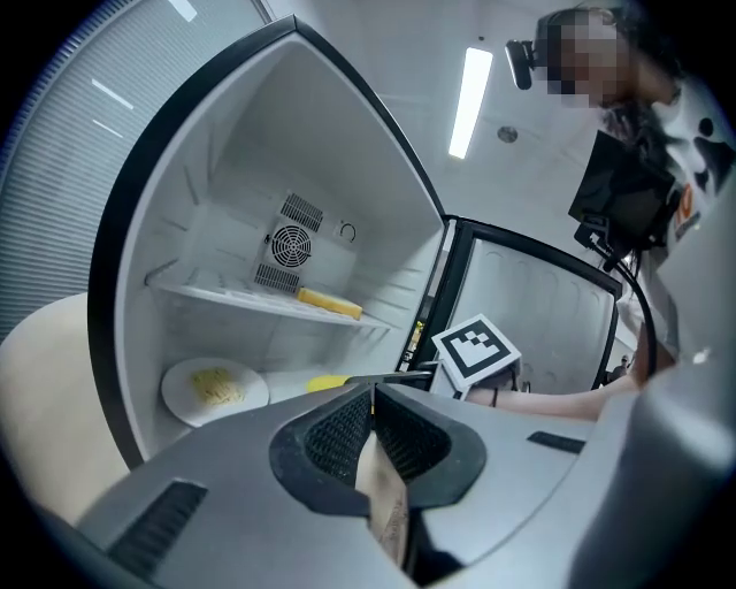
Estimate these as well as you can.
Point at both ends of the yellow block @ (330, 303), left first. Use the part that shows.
(298, 293) and (361, 312)
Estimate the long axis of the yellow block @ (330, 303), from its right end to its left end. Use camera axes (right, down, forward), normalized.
x=-0.87, y=-0.30, z=-0.39
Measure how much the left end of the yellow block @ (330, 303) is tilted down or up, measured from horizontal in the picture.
up by 17 degrees
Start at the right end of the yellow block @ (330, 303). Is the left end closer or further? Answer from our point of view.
closer
